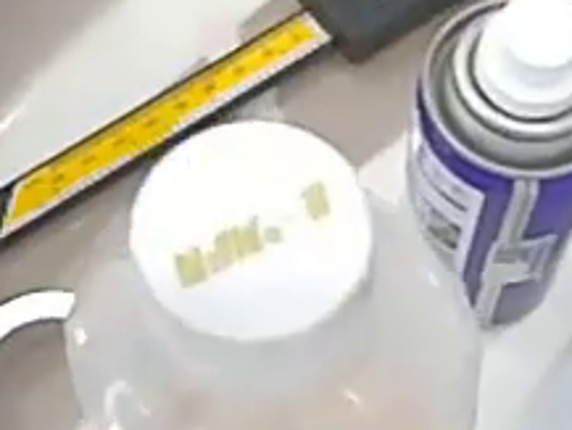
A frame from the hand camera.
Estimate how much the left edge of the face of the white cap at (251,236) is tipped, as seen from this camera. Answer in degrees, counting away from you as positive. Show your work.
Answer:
Normal (right, down, forward): [0.02, -0.31, -0.95]
Result: 0
